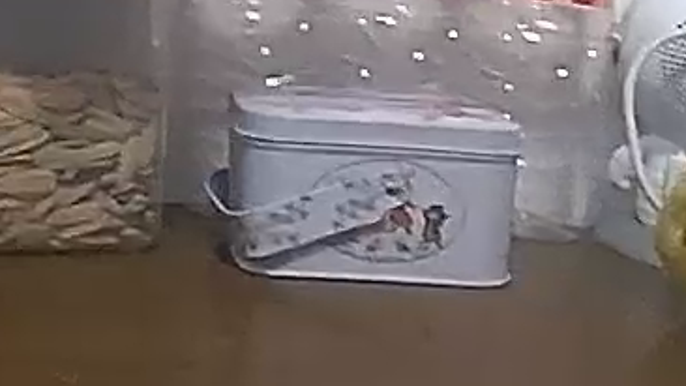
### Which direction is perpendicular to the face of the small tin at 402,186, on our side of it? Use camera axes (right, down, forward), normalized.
x=0.22, y=0.13, z=-0.97

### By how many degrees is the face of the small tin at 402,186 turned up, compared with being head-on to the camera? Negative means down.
-8

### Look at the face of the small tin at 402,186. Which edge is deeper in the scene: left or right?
right

